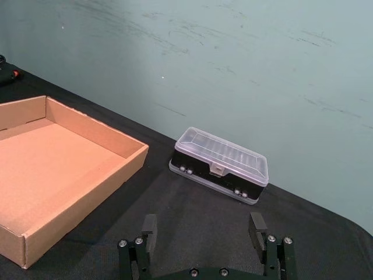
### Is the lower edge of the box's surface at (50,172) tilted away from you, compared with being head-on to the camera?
no

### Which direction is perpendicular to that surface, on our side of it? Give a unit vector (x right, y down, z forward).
x=0.31, y=-0.85, z=-0.44

